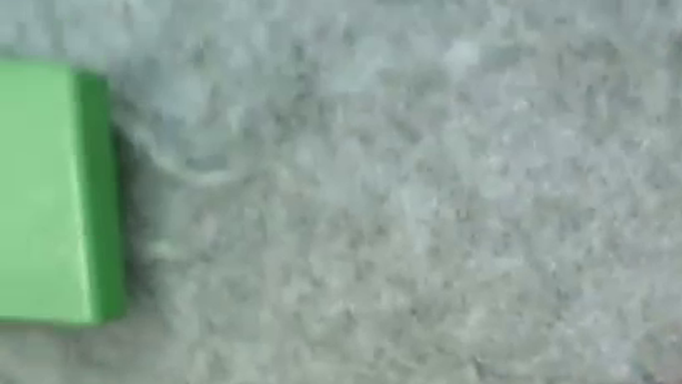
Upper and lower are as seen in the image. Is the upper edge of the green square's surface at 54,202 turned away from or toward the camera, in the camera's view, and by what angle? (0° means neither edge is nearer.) 4 deg toward the camera
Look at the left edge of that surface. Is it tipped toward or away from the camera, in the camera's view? Away from the camera
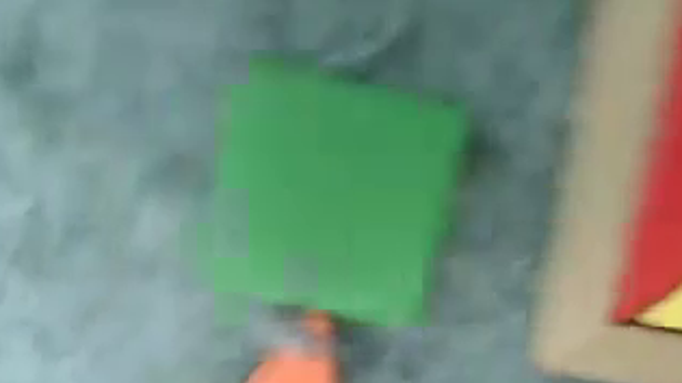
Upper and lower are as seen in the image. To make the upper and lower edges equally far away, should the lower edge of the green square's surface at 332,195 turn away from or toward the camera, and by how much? Turn it 6 deg toward the camera
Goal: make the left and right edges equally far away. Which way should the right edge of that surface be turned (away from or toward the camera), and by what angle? Turn it 5 deg away from the camera
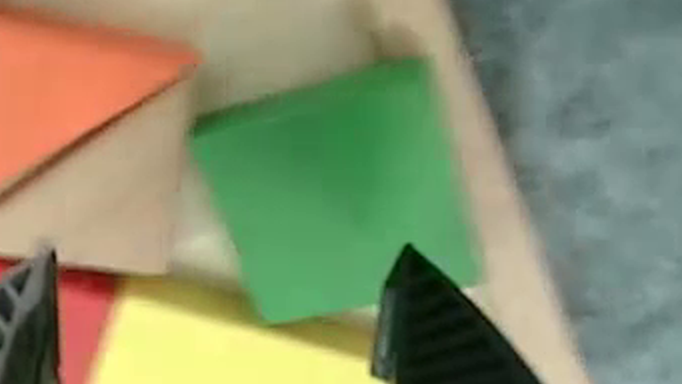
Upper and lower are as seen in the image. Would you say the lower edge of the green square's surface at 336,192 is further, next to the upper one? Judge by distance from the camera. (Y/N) Y
